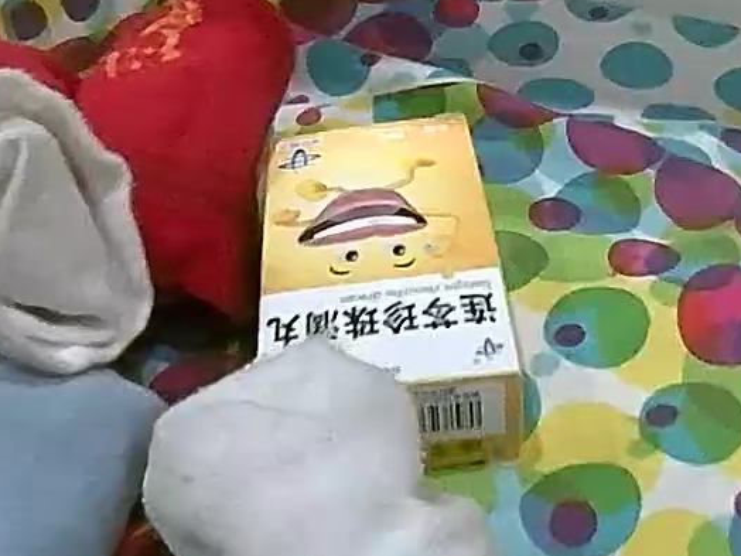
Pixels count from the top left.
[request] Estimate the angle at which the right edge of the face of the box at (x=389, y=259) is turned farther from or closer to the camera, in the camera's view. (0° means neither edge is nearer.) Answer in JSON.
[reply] {"direction": "closer", "degrees": 8}
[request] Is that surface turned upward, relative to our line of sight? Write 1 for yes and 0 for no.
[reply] 1
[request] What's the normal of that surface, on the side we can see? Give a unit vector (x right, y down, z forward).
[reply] (-0.12, -0.70, -0.70)
